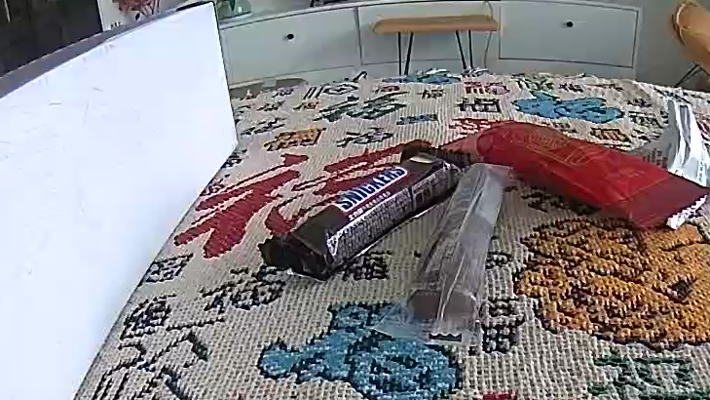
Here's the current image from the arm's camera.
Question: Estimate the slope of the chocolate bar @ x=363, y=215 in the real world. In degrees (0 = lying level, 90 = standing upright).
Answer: 1 deg.

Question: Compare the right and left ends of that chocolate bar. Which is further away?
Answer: Right.

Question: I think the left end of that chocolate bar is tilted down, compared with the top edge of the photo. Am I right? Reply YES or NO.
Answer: YES

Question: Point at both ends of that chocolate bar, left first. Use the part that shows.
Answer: x=277, y=277 and x=453, y=158

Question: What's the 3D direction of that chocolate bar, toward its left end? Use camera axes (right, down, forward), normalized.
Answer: [-0.61, 0.40, -0.69]

